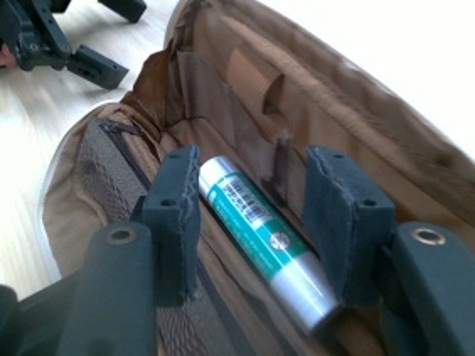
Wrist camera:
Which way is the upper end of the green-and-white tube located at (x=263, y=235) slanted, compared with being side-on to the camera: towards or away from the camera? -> away
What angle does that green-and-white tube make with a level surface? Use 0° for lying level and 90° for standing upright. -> 0°
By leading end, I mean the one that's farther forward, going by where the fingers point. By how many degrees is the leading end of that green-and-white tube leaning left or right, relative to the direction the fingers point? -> left by 34°
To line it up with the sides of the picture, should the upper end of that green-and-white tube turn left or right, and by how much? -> turn it right by 37°
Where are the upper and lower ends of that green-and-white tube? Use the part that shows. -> (x=208, y=161) and (x=325, y=318)
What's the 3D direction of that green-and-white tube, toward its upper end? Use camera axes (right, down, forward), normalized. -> [-0.53, -0.67, 0.51]
